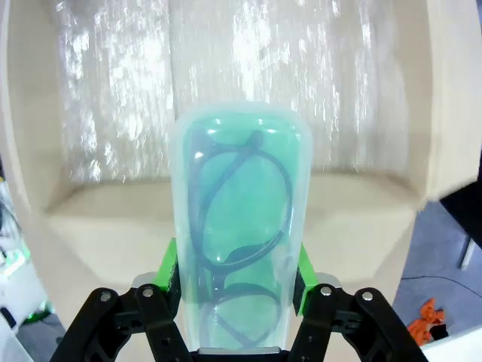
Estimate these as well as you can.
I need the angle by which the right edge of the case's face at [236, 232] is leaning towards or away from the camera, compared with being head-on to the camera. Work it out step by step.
Normal (right, down, forward): x=0.02, y=0.18, z=-0.98
Result: 0°.
